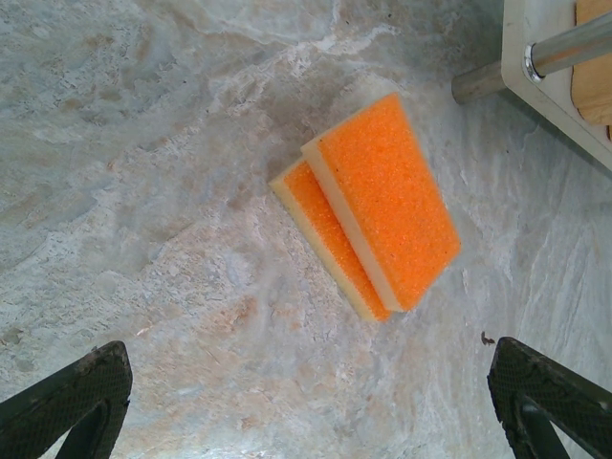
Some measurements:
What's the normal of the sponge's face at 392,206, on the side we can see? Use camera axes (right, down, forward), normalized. x=0.57, y=-0.05, z=-0.82
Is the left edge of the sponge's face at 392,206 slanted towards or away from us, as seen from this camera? Towards us.
